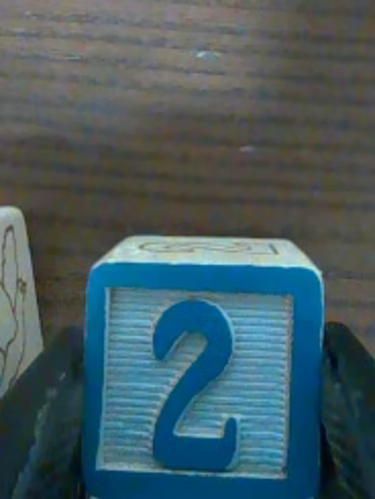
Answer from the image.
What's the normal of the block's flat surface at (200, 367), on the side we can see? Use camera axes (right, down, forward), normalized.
x=-0.01, y=0.03, z=-1.00
